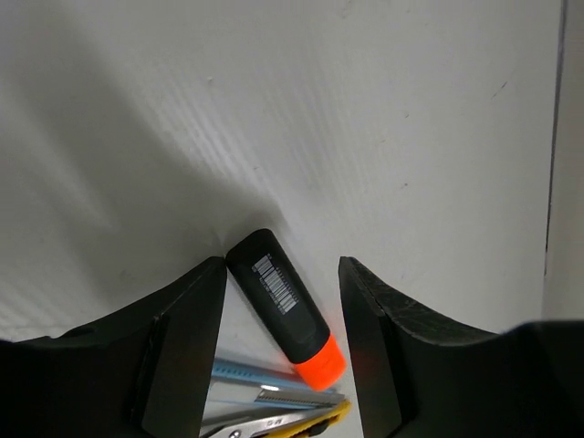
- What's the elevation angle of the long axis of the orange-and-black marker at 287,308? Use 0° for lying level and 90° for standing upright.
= 10°
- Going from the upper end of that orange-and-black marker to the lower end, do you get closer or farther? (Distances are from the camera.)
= Farther
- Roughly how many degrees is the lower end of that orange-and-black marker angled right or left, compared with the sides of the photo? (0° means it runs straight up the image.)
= 30° right
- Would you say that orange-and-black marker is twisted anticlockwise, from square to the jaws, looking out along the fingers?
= Yep
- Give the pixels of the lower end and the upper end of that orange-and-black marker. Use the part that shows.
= 332,385 and 245,237
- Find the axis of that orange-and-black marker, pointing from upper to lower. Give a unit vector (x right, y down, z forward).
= (0.41, 0.82, 0.40)
